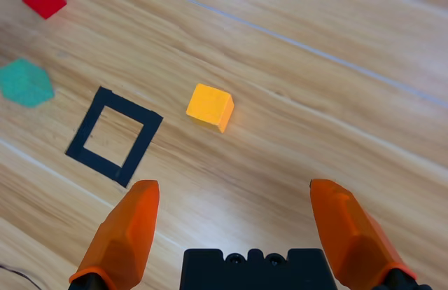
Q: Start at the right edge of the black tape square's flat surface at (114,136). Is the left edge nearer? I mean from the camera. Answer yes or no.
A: No.
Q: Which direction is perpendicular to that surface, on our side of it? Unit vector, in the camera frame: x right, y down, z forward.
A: x=-0.14, y=-0.18, z=-0.97
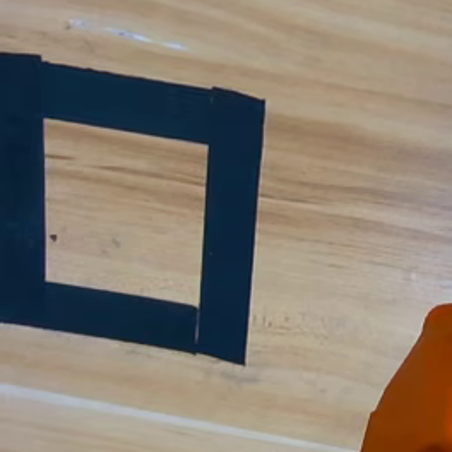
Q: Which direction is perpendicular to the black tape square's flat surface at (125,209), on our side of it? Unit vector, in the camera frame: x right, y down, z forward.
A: x=-0.47, y=0.15, z=-0.87
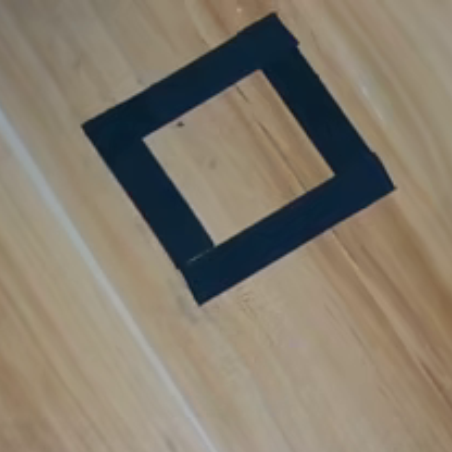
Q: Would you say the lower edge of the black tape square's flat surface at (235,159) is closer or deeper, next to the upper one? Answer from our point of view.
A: Closer.
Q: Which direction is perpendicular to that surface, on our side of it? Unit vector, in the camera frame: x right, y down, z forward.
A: x=-0.11, y=-0.44, z=-0.89
